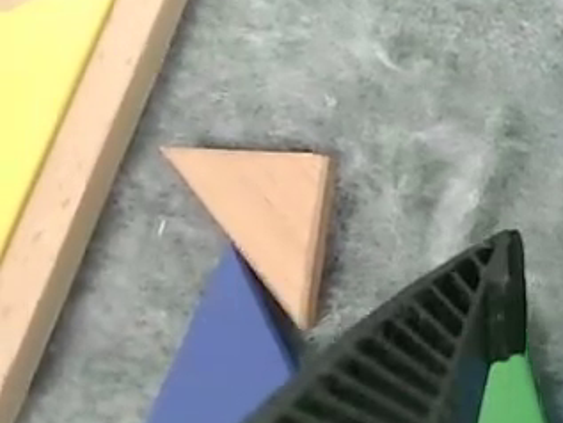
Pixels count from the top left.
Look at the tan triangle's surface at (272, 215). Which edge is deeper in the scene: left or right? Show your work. Normal (right, down, forward): (-0.30, -0.17, -0.94)
Result: left
